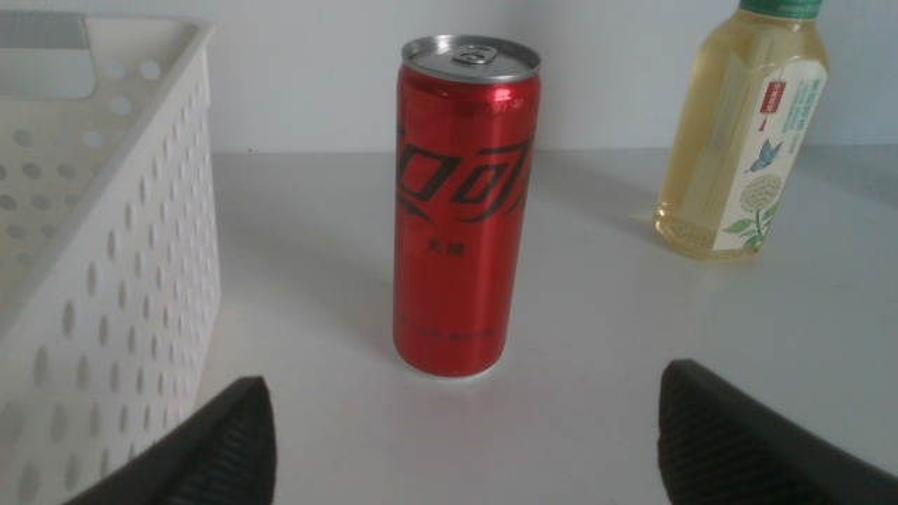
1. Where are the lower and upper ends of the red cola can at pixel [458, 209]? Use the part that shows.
[448, 375] and [468, 35]
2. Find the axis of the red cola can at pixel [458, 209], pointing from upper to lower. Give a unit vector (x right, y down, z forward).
x=-0.04, y=0.81, z=0.58
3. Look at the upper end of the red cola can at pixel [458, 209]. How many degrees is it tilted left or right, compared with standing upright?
left by 1 degree
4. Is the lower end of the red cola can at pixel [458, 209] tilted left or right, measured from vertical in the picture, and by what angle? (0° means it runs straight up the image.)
left by 3 degrees
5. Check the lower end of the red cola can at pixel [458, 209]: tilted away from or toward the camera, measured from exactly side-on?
away
